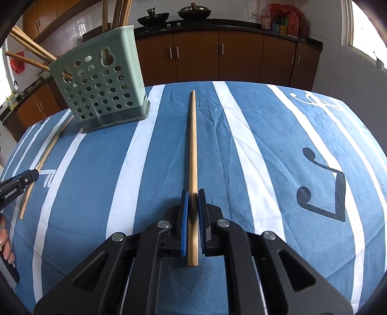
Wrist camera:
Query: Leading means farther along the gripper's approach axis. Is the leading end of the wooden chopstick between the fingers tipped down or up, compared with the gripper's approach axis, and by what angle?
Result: 34° up.
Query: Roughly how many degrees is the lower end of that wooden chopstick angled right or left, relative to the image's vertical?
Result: 0°.
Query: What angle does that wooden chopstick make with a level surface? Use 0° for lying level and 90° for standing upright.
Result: 1°.
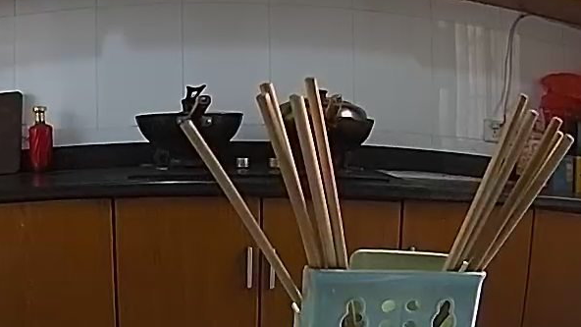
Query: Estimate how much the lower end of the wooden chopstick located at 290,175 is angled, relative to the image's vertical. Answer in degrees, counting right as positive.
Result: 17
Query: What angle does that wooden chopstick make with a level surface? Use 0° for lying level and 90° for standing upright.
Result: 63°.
